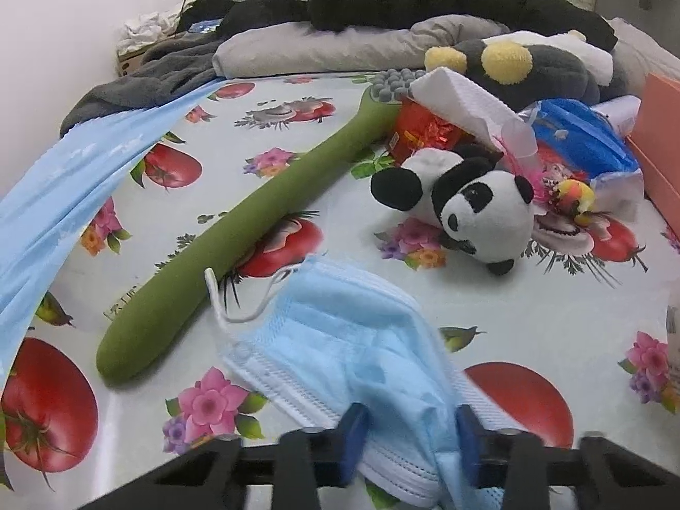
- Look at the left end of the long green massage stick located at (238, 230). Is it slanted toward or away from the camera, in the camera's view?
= Toward.
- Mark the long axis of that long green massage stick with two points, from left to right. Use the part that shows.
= (101, 378) and (401, 108)
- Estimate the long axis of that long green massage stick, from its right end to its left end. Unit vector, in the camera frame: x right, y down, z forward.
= (-0.51, 0.59, -0.63)
